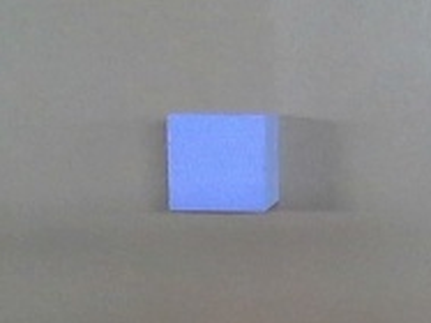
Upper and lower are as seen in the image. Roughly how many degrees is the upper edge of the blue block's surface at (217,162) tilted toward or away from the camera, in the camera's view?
Toward the camera by 6 deg.
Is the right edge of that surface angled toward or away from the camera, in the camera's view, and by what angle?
Toward the camera by 12 deg.
